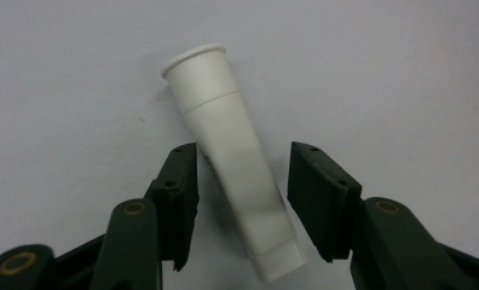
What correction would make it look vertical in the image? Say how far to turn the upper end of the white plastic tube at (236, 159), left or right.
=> Turn it right by 23°
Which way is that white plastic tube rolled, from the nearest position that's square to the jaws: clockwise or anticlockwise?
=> Anticlockwise
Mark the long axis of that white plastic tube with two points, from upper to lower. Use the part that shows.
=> (190, 51) and (284, 275)
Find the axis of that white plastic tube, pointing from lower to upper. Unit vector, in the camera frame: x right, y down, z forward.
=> x=-0.38, y=-0.92, z=-0.07
